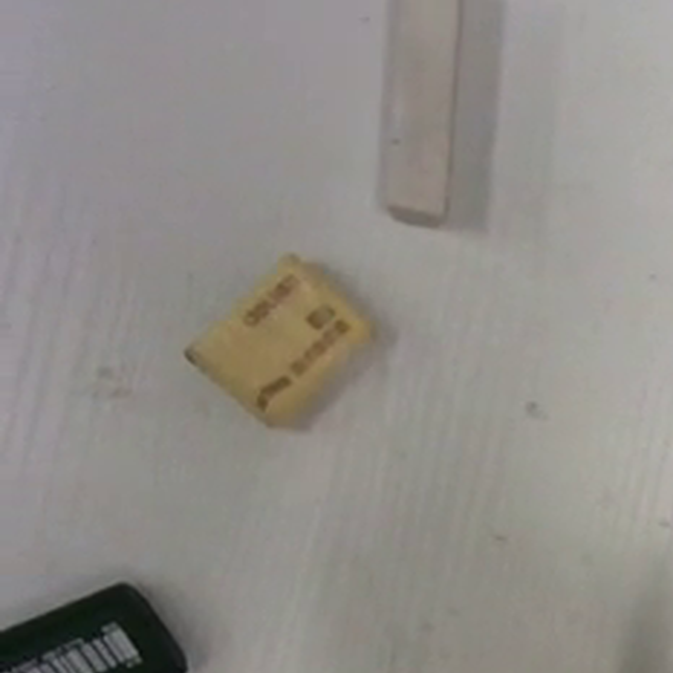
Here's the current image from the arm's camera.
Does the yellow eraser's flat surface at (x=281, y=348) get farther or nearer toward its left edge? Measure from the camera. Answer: Farther
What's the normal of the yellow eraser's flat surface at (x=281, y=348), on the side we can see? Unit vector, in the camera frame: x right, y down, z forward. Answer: (-0.11, -0.12, -0.99)
